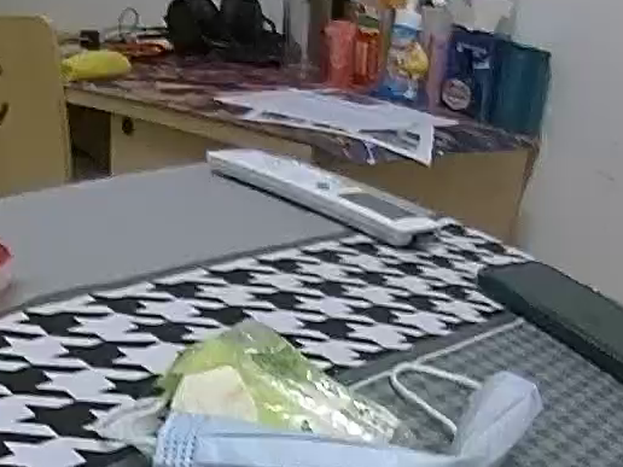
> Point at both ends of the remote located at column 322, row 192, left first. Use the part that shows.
column 208, row 153 and column 434, row 237
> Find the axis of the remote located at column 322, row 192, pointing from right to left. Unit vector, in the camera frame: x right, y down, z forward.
[-0.76, -0.31, 0.57]
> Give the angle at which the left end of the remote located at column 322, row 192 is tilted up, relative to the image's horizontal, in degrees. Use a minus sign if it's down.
20
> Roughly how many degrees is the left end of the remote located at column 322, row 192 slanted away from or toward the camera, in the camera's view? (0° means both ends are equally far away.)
Away from the camera by 36 degrees.
